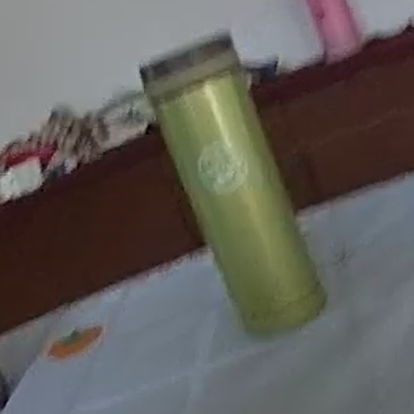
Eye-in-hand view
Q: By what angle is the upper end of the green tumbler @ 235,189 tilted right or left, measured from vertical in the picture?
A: left by 20°
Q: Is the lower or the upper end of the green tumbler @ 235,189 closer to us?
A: the upper end
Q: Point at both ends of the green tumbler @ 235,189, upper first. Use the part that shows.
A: 186,47 and 288,330
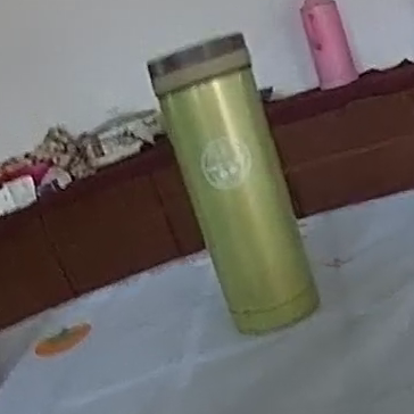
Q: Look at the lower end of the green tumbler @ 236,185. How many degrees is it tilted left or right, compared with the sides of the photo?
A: right by 18°
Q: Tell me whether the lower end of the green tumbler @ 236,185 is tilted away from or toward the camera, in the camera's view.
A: away from the camera
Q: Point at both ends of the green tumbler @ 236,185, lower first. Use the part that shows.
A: 283,327 and 192,45
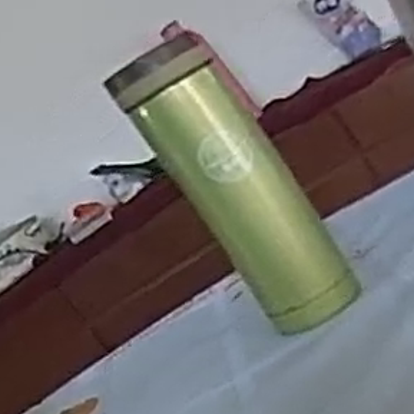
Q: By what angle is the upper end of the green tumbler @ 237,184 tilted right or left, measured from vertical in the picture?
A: left by 34°
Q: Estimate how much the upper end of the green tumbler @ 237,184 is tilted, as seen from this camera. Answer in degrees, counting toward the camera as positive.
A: 6
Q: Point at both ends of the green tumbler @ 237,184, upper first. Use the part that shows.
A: 145,52 and 324,321
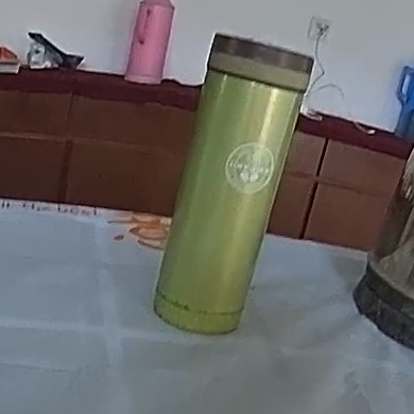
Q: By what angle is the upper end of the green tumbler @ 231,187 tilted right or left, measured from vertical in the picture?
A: right by 15°
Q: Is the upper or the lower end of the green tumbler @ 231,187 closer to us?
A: the upper end
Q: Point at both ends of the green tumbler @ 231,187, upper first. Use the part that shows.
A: 269,44 and 194,331
